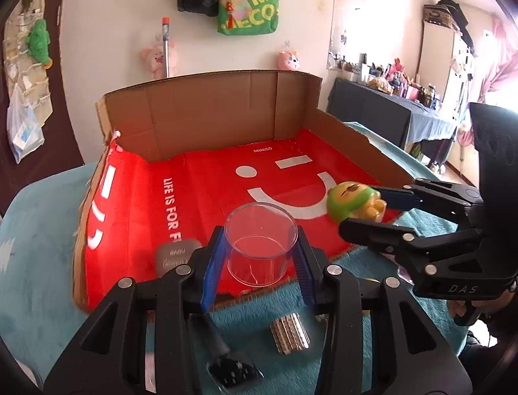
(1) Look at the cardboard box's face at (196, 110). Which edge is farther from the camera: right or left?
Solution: right
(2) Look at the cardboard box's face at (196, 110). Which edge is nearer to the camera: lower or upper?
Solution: upper
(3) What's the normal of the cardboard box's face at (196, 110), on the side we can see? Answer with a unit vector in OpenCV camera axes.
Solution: (0.40, 0.63, -0.66)
